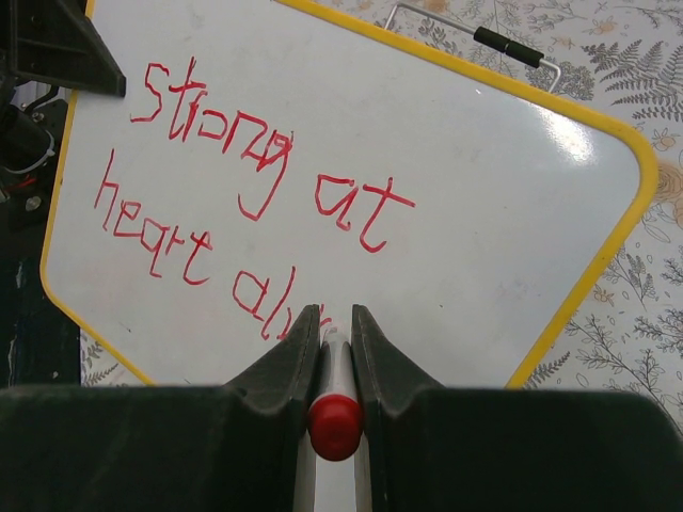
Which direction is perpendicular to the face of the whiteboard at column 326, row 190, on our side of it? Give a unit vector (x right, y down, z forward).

(-0.43, 0.11, -0.90)

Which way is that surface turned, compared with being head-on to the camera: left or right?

Left

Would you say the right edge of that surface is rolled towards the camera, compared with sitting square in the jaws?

Yes

